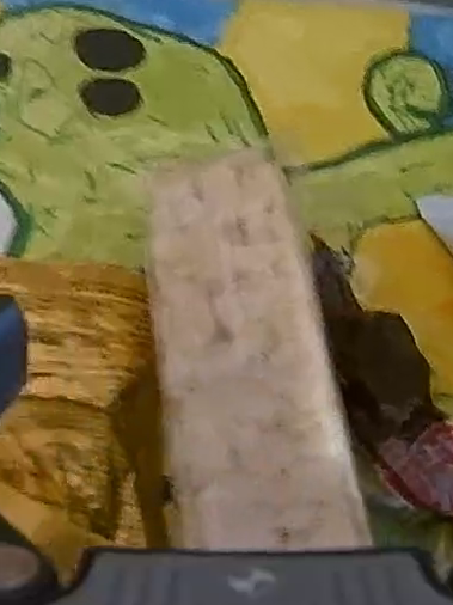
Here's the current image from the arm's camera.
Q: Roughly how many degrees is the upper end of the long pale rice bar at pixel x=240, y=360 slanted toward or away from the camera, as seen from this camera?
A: away by 37°
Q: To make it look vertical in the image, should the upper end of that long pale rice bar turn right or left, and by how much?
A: turn it right by 11°
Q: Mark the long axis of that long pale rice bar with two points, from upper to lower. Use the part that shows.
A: x=203, y=156 and x=280, y=562
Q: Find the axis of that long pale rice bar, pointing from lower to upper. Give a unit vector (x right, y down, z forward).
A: (-0.14, -0.77, 0.63)
